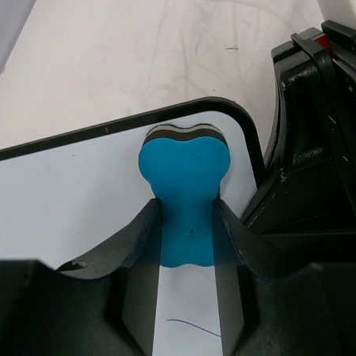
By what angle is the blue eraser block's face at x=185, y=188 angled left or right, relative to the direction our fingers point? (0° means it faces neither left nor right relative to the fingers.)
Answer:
0°
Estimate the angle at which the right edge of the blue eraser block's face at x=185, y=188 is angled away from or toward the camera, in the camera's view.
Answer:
Toward the camera by 1°
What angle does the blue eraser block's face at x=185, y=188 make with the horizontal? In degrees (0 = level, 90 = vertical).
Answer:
37°
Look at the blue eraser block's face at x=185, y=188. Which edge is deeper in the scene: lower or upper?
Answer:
The lower edge
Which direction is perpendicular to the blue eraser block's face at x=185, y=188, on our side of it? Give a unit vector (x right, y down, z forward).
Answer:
x=-0.04, y=0.42, z=-0.91
